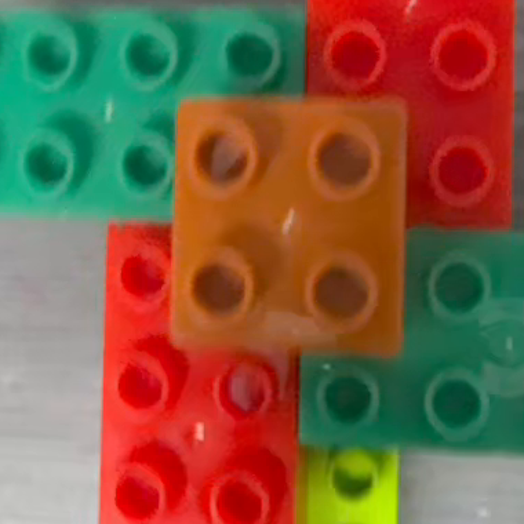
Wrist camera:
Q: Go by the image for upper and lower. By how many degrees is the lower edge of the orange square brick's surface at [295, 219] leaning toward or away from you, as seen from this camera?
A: 0 degrees.
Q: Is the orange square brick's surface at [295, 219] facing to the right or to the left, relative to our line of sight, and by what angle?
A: 6 degrees to the left.
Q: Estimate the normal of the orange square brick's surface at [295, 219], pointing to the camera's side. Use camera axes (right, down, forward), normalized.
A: (-0.14, 0.05, -0.99)
